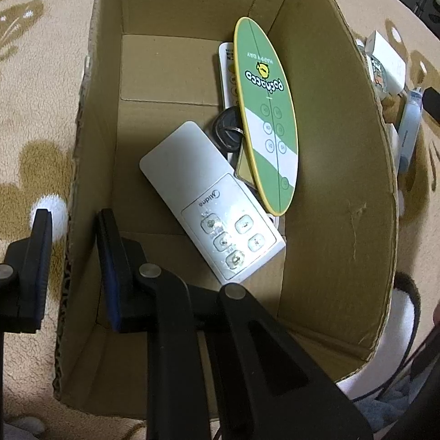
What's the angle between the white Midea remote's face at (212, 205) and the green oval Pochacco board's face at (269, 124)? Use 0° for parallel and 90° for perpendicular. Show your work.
Normal (right, down, forward): (0.08, 0.04, -1.00)
Other normal: (0.46, 0.03, -0.89)
Result: 23°
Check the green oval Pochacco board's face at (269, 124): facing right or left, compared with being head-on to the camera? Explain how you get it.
Normal (right, down, forward): (0.46, 0.03, -0.89)
Result: Right
